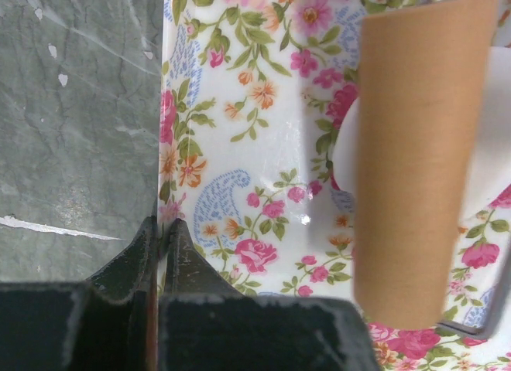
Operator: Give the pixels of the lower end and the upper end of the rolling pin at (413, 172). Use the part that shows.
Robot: (396, 327) and (430, 3)
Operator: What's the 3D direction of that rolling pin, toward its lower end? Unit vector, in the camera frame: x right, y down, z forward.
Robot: [0.09, 0.91, 0.41]
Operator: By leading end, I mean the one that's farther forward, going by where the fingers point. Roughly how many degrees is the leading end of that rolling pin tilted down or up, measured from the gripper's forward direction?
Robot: Up by 62°
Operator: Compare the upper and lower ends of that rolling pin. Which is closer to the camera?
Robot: Upper
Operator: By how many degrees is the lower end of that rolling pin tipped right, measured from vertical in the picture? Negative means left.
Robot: -6
